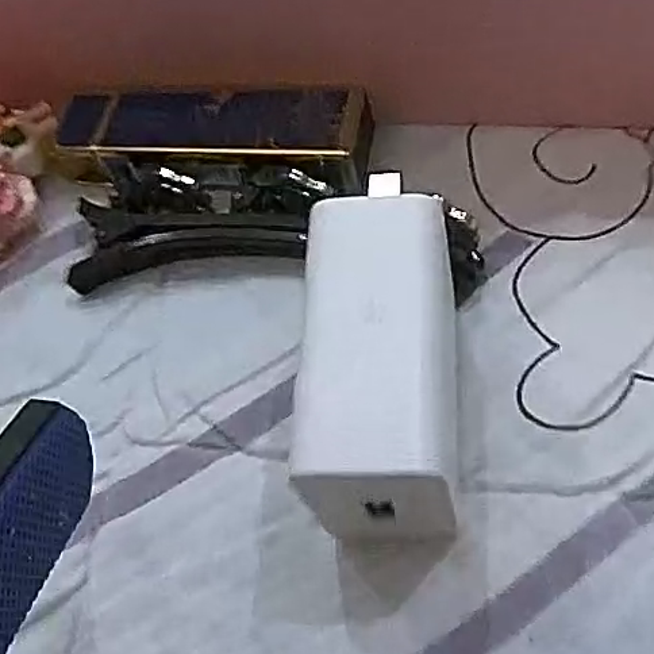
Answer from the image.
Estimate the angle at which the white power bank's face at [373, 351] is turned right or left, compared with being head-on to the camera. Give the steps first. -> Normal (right, down, forward): (-0.18, -0.46, -0.87)
Result: 9° left
